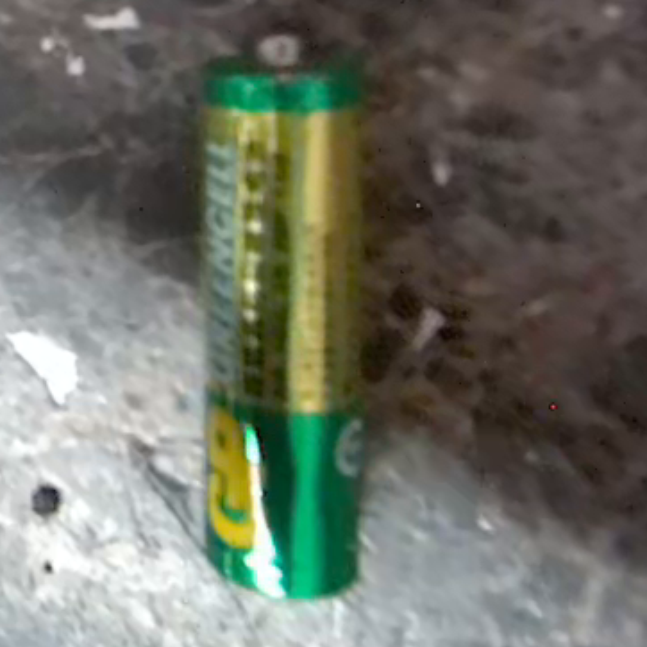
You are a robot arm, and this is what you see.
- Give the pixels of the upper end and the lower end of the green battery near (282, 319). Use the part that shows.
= (281, 59) and (284, 596)
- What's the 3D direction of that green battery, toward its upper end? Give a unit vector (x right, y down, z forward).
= [0.04, -0.95, -0.30]
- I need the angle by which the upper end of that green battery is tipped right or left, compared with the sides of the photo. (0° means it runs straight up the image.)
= 0 degrees
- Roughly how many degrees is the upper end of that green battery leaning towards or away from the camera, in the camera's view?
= Towards by 18 degrees
